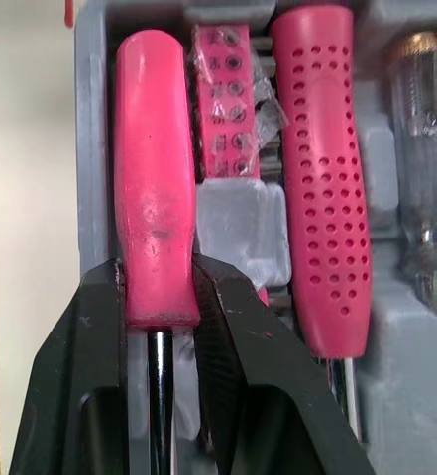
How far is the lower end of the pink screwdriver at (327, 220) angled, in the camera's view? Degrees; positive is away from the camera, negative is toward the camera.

-4

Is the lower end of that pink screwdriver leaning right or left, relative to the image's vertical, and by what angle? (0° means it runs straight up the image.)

right by 3 degrees

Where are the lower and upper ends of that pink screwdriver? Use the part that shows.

(338, 435) and (314, 3)

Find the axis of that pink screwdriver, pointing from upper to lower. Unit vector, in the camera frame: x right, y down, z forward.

[0.04, 1.00, -0.03]

